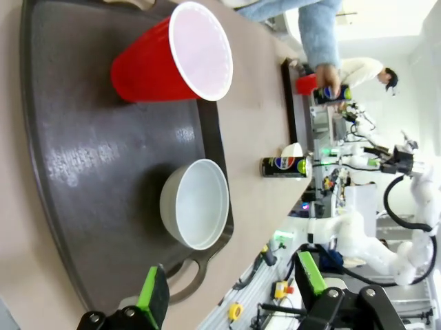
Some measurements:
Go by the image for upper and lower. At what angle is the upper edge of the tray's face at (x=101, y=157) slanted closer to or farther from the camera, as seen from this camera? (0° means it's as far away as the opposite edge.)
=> 3 degrees farther
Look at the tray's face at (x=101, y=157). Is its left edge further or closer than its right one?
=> closer
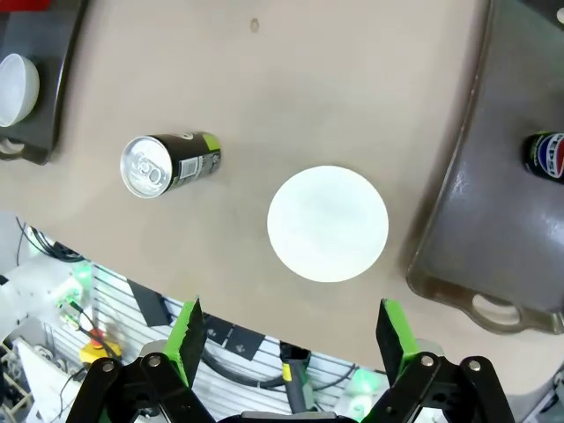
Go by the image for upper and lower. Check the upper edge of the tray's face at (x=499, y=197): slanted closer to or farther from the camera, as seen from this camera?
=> closer
